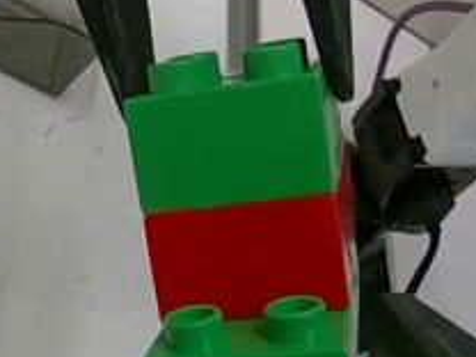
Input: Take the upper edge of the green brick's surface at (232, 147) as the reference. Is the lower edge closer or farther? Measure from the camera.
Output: Farther
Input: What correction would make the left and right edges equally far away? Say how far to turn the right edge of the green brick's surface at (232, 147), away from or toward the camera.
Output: Turn it 7 degrees away from the camera
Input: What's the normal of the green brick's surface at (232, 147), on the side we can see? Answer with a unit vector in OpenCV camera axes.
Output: x=-0.12, y=0.20, z=-0.97
